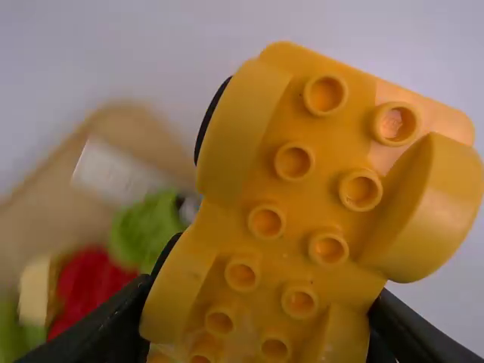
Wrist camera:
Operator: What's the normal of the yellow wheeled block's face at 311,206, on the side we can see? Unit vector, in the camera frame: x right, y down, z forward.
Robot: [-0.15, 0.19, -0.97]
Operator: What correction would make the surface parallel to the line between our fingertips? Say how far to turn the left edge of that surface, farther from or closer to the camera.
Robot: Turn it closer to the camera by 7 degrees
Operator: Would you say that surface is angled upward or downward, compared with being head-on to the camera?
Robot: Down
